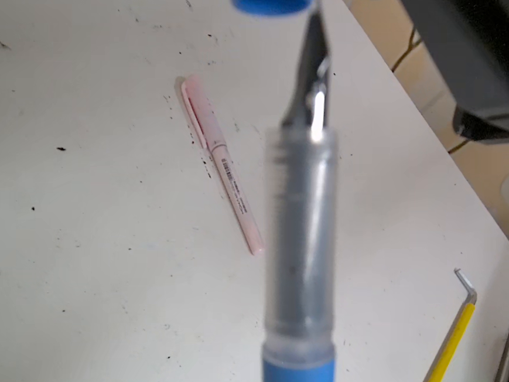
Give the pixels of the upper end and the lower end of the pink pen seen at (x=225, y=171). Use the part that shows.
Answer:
(x=186, y=77) and (x=259, y=253)
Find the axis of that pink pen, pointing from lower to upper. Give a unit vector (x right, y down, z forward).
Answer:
x=-0.38, y=-0.84, z=0.39
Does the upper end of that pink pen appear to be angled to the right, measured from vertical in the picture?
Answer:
No.
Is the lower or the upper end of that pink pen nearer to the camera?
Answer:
Lower.
